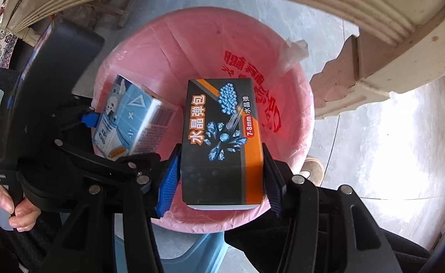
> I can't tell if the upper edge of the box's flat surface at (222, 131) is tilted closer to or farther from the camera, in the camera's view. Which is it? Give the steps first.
Normal (right, down, forward): (-0.06, -0.37, -0.93)
Result: farther from the camera
